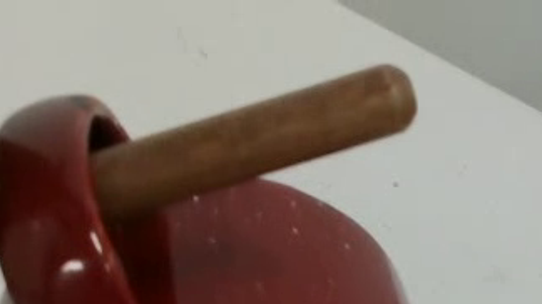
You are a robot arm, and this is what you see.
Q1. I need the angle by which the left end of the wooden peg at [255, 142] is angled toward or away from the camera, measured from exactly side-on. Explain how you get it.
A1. Ends: left [95, 194]; right [412, 89]
Axis, right to left (right, down, forward): x=-0.94, y=0.32, z=0.12
Result: 7° away from the camera

